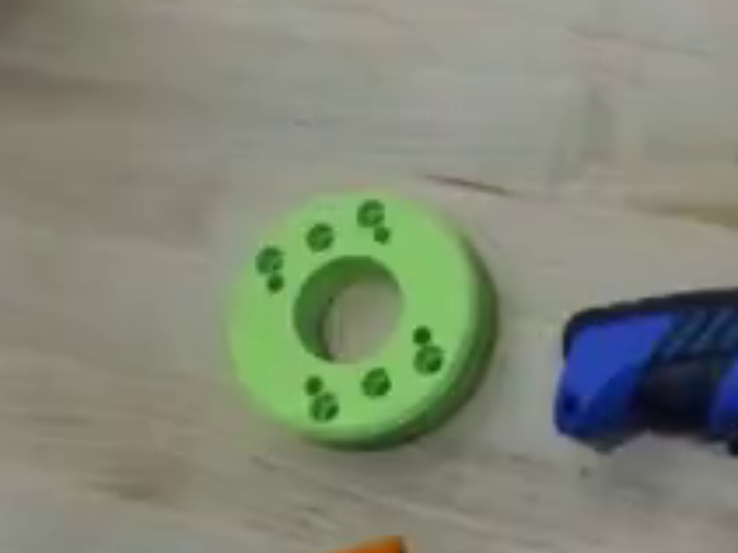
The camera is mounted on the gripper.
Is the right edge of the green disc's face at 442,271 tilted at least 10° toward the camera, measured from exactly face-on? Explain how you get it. Normal (right, down, forward): (-0.36, -0.35, -0.86)
Result: Yes
